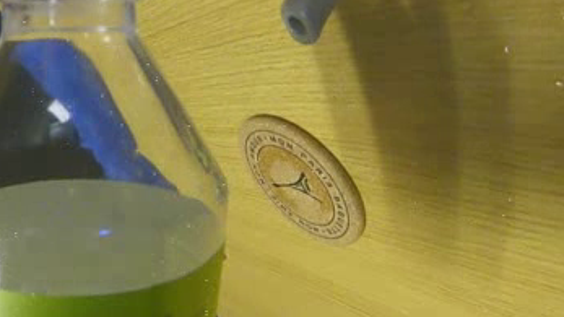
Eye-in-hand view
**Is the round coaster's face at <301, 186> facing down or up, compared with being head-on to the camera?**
Down

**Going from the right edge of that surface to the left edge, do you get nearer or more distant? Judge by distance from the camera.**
More distant

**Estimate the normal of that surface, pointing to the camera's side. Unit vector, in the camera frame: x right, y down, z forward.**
(-0.65, 0.60, -0.47)

